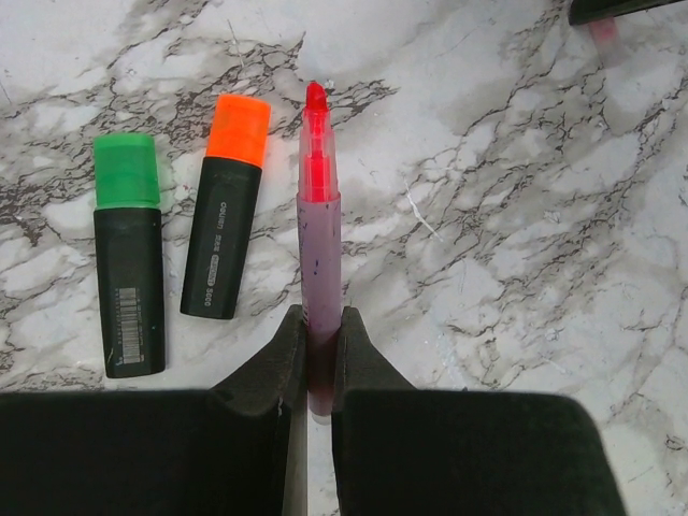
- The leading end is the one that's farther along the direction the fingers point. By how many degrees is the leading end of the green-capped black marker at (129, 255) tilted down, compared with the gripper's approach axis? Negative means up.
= -37
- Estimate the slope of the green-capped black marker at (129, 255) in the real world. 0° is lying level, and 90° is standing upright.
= 3 degrees
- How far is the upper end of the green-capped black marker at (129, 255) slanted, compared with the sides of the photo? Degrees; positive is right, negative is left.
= -2
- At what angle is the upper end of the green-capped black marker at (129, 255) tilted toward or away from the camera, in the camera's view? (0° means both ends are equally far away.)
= 6 degrees away
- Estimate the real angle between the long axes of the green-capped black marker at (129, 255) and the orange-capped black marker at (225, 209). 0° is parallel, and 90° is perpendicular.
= 13 degrees
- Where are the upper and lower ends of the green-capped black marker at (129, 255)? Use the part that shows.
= (125, 132) and (135, 376)
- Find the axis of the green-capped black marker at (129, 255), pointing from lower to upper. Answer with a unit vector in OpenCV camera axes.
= (-0.07, -1.00, 0.06)
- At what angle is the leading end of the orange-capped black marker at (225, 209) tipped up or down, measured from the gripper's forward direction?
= 34 degrees up
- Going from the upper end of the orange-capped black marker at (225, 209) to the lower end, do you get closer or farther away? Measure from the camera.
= closer
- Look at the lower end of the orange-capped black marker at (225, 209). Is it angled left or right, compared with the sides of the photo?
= left
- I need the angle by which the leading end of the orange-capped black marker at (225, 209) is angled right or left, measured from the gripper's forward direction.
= 11 degrees right
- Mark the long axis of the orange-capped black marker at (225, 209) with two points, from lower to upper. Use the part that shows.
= (206, 317) and (246, 97)
